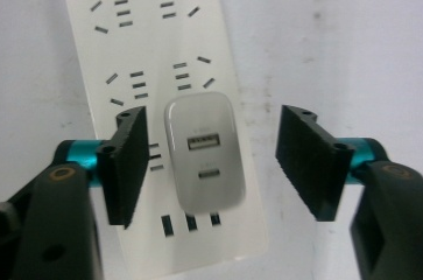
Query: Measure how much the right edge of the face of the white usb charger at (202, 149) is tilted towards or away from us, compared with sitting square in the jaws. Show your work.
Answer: Normal (right, down, forward): (0.08, -0.04, -1.00)
Line between the fingertips: (1.00, 0.01, 0.08)
Result: 0°
